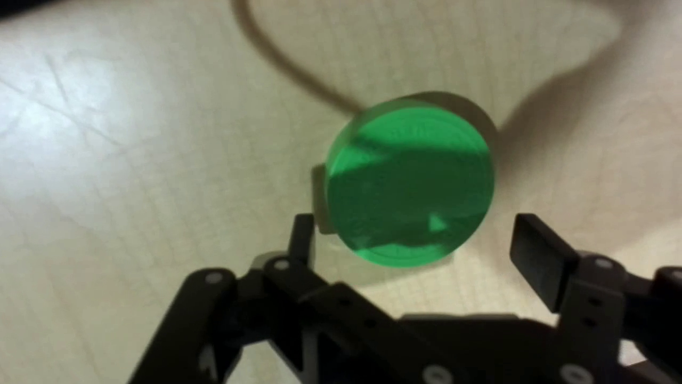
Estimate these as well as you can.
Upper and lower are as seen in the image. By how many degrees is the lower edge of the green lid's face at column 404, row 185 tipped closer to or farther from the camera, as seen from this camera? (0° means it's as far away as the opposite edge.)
21 degrees farther from the camera
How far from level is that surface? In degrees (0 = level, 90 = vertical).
4 degrees
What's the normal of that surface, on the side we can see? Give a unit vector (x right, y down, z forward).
x=0.07, y=0.37, z=-0.93
